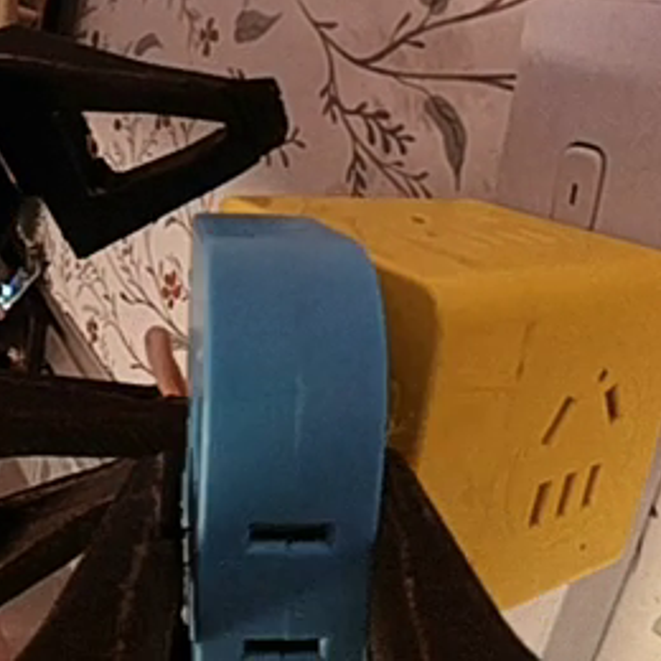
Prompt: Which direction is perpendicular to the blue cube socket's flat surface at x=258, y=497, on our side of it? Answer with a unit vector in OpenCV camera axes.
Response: (0.13, 0.28, -0.95)

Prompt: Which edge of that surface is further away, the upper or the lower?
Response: the lower edge

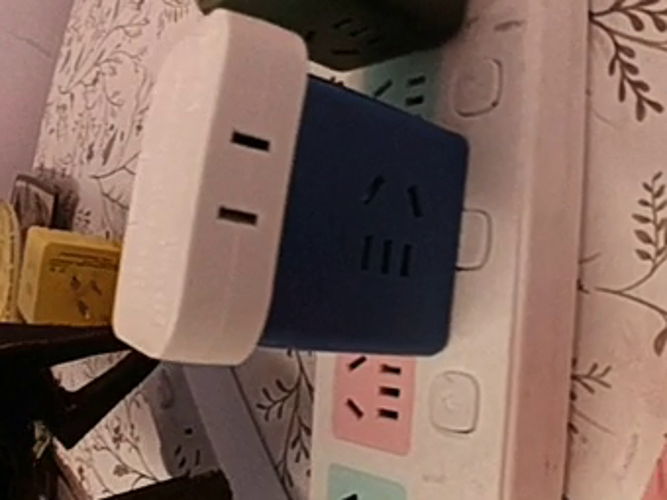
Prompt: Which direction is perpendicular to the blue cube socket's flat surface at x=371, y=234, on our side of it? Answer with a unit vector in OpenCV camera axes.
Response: (0.61, 0.03, -0.79)

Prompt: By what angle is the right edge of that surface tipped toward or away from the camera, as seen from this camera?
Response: 41° away from the camera

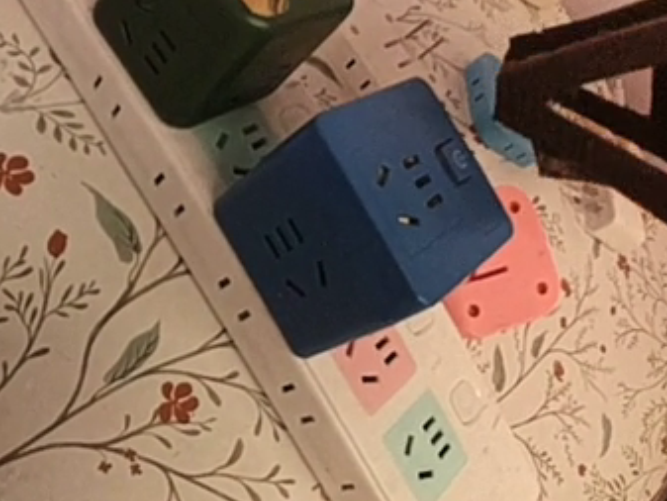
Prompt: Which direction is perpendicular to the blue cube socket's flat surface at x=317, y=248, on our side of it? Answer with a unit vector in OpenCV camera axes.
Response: (-0.58, 0.38, -0.72)

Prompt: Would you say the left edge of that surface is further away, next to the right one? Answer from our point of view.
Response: yes

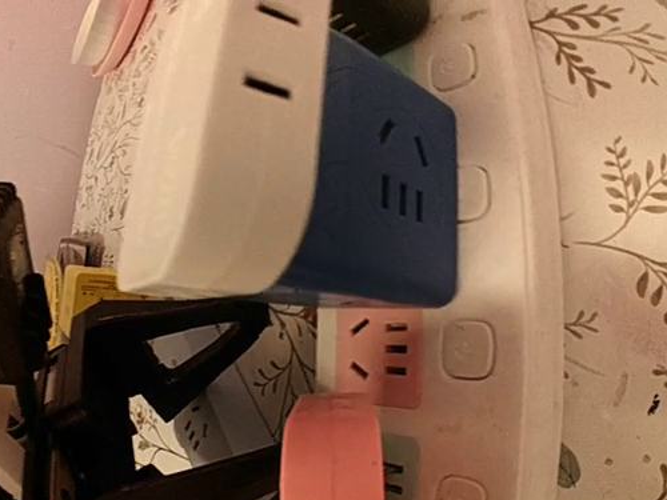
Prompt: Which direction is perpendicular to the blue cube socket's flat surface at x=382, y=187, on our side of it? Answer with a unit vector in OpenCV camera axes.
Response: (0.68, -0.08, -0.73)

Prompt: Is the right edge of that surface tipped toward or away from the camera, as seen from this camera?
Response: away from the camera

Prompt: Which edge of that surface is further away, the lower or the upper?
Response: the upper edge

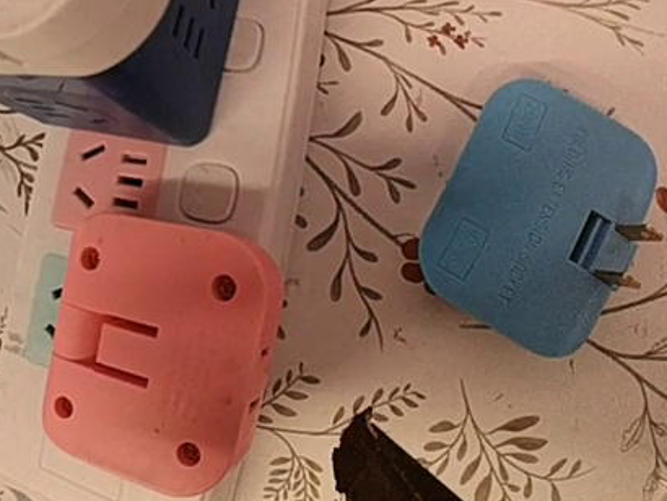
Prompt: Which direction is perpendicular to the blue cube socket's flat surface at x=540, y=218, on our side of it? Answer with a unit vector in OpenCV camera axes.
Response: (-0.14, -0.04, -0.99)

